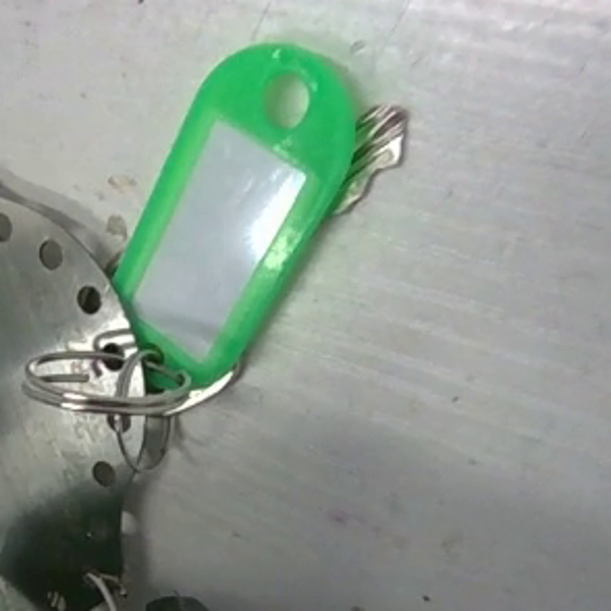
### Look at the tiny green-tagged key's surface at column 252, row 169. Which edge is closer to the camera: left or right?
the right edge

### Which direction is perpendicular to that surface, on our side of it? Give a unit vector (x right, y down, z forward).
(-0.29, 0.14, -0.95)

